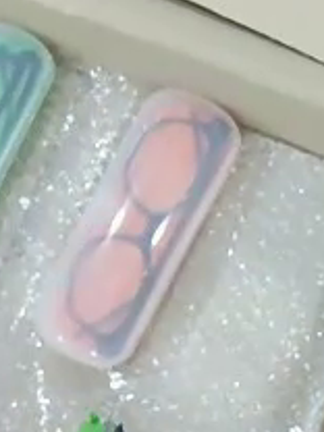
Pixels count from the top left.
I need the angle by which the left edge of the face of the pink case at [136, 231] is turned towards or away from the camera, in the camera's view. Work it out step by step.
Normal (right, down, forward): [-0.18, -0.11, -0.98]
Result: Away from the camera by 13 degrees.
